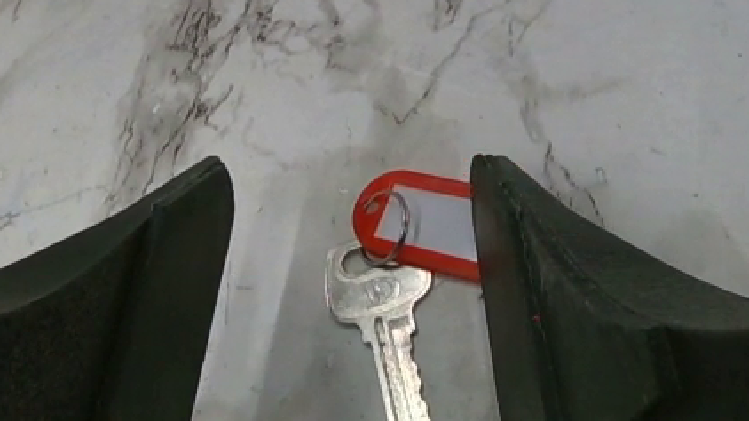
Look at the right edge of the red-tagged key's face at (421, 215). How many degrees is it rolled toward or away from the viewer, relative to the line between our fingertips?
15° toward
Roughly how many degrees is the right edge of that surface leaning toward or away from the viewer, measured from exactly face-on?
14° toward
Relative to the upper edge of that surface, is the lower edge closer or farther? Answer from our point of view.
closer
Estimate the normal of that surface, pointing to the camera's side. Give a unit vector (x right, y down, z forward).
[-0.27, -0.46, -0.85]
